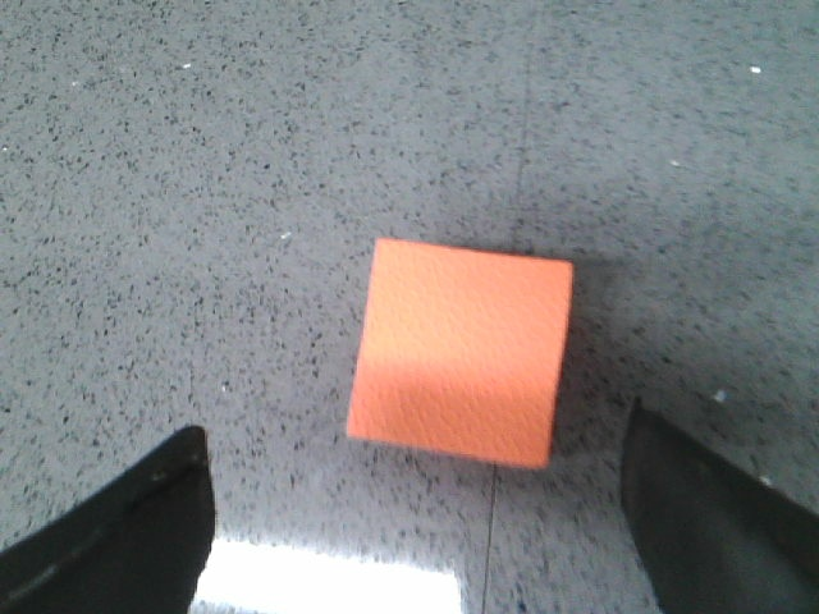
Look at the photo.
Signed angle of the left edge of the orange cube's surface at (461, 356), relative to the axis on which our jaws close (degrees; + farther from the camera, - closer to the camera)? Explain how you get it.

Normal (right, down, forward): (-0.11, -0.22, -0.97)
Line between the fingertips: (1.00, -0.02, -0.01)
Result: 5

